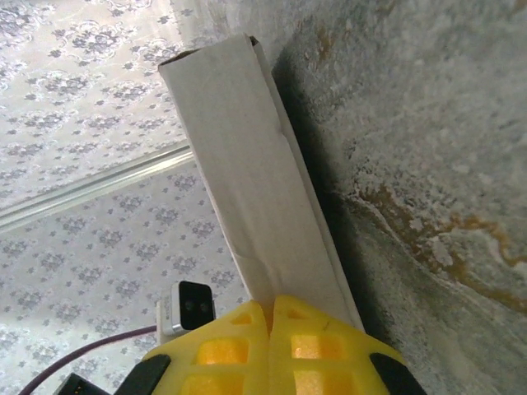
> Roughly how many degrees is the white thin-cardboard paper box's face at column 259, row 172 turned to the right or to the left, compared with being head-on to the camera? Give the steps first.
Normal (right, down, forward): x=0.06, y=0.11, z=-0.99
Result: right by 3°
